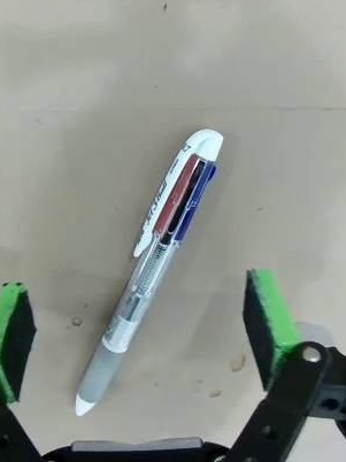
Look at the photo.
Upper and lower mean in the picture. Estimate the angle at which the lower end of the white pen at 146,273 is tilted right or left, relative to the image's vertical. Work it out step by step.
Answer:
Ends: lower 81,416; upper 207,128
Result: Left by 24 degrees
